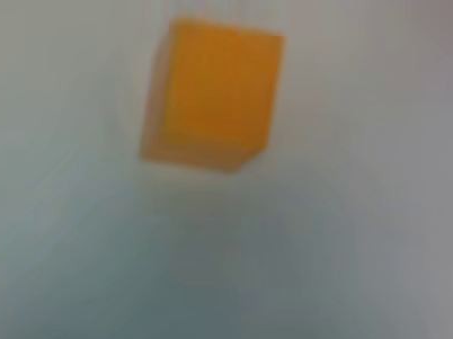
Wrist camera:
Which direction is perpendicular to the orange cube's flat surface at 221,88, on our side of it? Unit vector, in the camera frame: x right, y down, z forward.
(0.28, -0.15, -0.95)
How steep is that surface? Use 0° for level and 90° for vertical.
2 degrees
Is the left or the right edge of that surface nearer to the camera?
Left
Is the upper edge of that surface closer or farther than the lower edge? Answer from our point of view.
Farther
